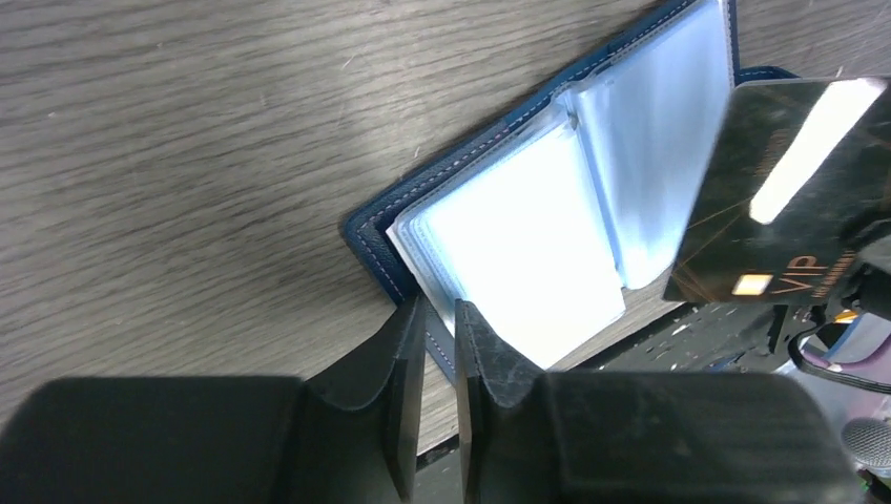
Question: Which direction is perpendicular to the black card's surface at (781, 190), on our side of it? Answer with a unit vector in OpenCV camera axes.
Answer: [-0.10, 0.70, -0.70]

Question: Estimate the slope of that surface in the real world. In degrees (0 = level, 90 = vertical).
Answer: 38°

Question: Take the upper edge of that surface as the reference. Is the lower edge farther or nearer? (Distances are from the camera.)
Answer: farther

